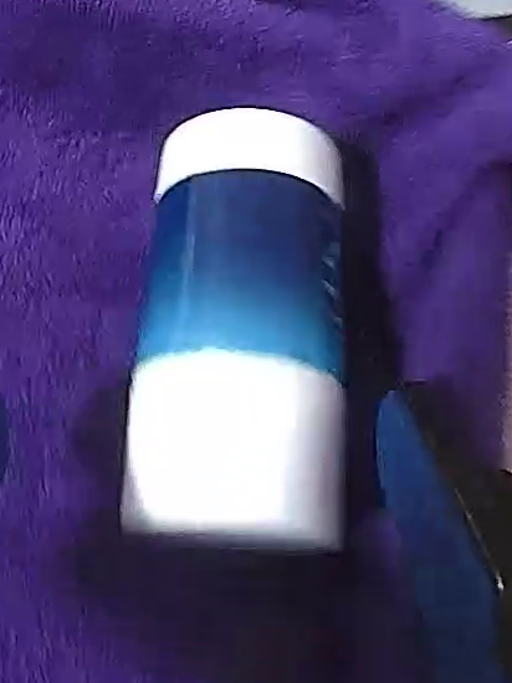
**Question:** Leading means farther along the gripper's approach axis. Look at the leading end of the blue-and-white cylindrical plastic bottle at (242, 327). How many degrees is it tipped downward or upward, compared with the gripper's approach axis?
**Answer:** 43 degrees up

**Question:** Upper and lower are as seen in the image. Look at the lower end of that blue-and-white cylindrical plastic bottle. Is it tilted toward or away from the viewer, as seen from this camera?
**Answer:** toward

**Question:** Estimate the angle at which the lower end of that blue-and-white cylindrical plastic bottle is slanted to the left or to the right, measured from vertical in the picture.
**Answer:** 4 degrees left

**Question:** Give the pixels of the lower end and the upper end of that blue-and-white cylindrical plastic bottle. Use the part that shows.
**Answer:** (224, 545) and (256, 108)

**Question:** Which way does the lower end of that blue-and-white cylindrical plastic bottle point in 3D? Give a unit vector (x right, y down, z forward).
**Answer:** x=-0.06, y=0.93, z=-0.37

